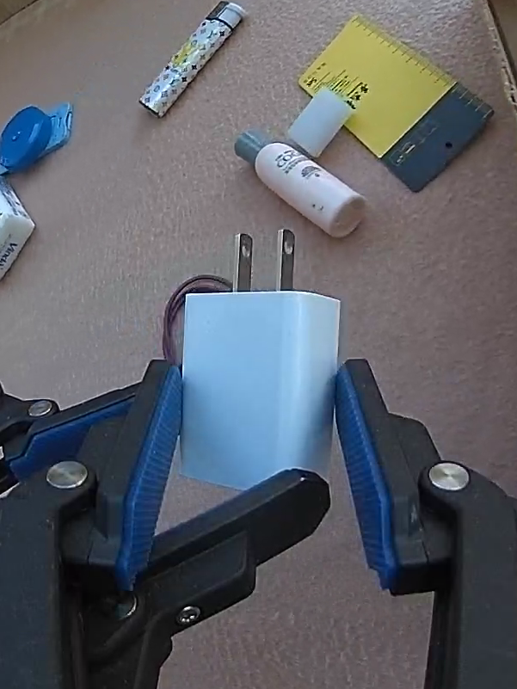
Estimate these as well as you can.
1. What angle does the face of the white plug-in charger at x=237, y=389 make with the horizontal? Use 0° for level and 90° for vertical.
10°.
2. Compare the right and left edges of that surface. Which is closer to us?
Right.
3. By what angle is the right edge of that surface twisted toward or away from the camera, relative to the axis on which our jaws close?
26° toward.
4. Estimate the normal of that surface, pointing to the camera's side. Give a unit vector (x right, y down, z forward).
[-0.42, -0.01, -0.91]
